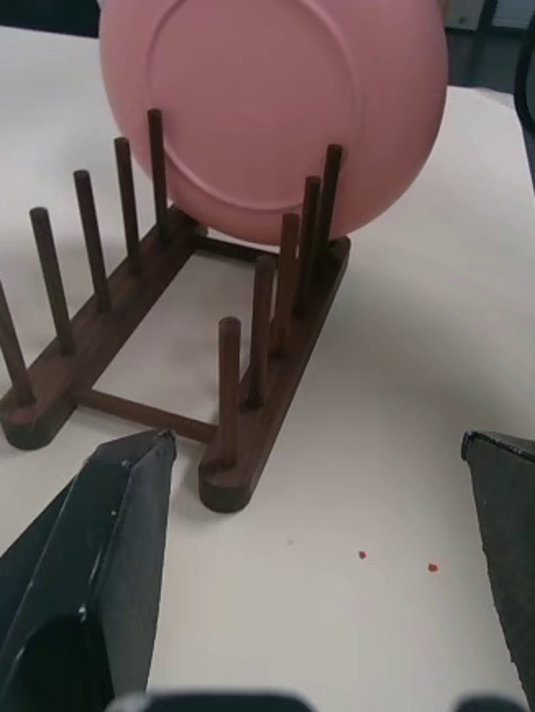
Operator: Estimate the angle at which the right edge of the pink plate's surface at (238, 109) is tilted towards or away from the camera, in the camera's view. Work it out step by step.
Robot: Normal (right, down, forward): (-0.26, 0.58, -0.77)
Result: 18 deg towards
